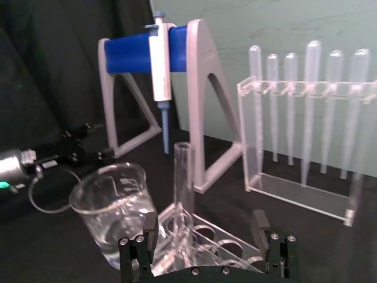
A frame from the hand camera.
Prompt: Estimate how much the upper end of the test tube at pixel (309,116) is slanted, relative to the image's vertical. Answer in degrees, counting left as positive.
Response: -3

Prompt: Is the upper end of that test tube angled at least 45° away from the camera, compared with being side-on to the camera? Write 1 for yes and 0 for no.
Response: 0

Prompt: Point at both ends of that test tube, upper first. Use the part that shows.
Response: (313,40) and (305,186)

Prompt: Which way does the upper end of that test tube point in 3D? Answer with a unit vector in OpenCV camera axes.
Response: x=-0.23, y=-0.80, z=-0.55

